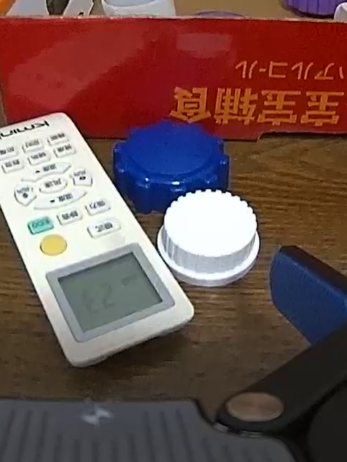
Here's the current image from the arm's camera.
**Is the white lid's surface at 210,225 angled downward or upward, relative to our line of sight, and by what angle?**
45° up.

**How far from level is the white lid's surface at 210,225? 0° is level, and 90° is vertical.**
1°.

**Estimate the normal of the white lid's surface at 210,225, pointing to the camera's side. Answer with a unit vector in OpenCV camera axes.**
[0.03, -0.69, -0.72]

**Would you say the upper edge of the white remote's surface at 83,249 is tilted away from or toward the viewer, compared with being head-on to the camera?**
Away.

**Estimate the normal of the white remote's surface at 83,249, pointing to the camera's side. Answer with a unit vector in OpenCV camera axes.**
[0.07, -0.63, -0.78]

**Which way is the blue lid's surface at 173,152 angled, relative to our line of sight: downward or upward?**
Up.

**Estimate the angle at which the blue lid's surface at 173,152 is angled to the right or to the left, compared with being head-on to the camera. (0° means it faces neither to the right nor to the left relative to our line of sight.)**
1° right.

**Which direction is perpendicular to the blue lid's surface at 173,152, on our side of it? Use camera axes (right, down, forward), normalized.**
[0.02, -0.70, -0.72]

